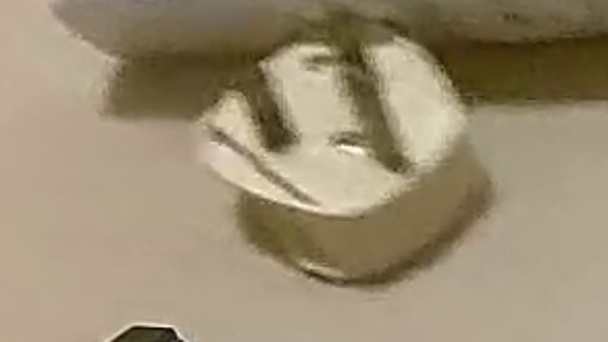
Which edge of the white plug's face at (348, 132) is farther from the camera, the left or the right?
left
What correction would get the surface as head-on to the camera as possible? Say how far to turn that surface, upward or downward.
turn it 42° down
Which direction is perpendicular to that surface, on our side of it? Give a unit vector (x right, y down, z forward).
[-0.29, -0.62, -0.73]
